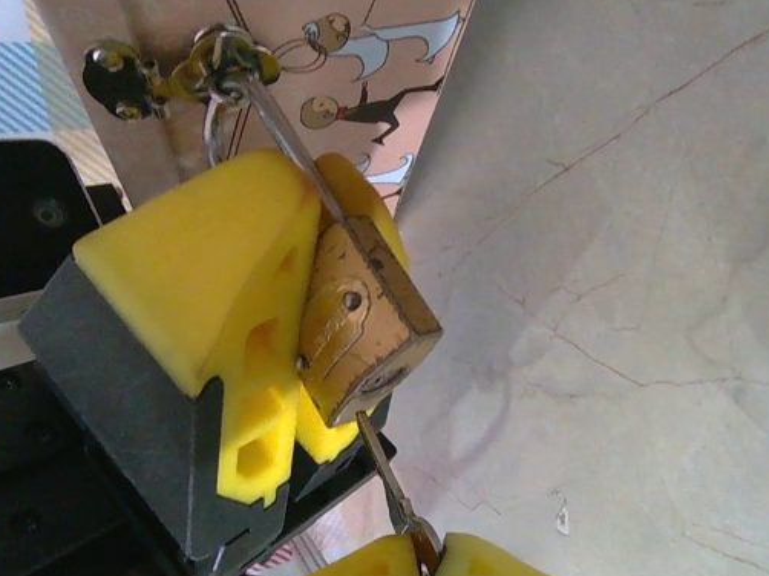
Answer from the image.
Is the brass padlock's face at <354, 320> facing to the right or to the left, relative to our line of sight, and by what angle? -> Left by 38°.
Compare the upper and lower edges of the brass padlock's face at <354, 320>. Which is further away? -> Lower.
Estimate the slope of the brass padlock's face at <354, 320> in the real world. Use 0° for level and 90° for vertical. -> 35°.
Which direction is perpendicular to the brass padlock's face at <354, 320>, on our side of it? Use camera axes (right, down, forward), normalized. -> x=-0.57, y=0.08, z=-0.82
